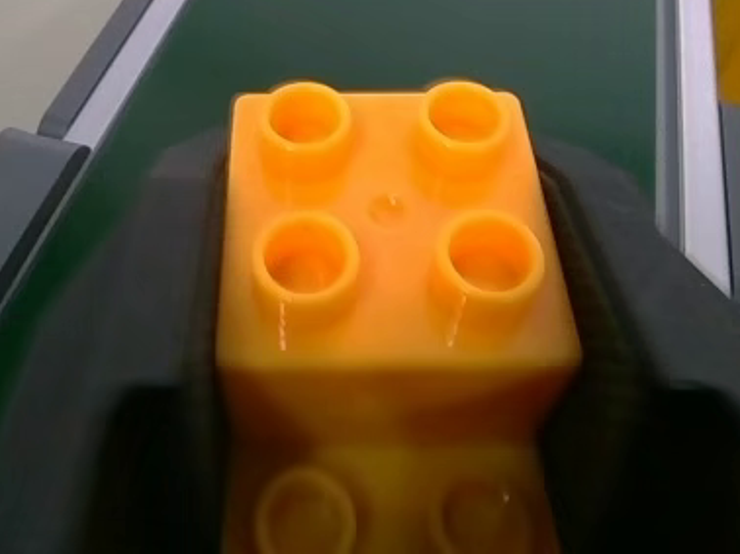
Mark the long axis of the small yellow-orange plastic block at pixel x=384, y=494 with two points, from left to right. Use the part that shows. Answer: x=225, y=498 and x=549, y=488
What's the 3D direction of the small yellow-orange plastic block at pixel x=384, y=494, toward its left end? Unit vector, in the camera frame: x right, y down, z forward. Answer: (-0.99, 0.02, -0.16)
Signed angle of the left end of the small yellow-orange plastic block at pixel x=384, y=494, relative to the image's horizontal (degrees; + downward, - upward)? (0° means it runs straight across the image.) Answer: 2
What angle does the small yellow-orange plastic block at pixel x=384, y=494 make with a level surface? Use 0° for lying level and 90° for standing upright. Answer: 5 degrees
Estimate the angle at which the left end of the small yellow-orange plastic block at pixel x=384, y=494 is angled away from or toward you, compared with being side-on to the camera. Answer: 10 degrees toward
